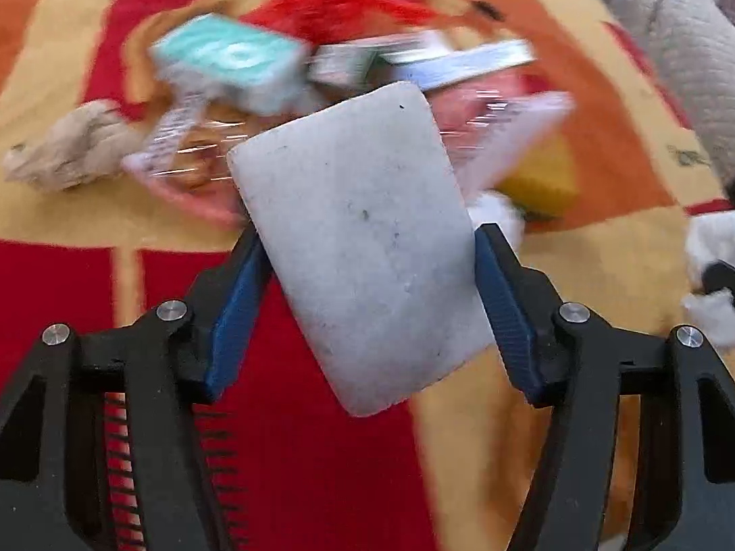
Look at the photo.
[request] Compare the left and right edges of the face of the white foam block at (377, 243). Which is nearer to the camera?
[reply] Left
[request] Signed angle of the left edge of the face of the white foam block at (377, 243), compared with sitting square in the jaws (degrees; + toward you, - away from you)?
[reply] 18
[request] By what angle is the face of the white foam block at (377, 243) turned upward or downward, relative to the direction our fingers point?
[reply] 24° up
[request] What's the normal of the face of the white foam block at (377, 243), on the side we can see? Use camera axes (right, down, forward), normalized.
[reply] (0.31, 0.19, -0.93)
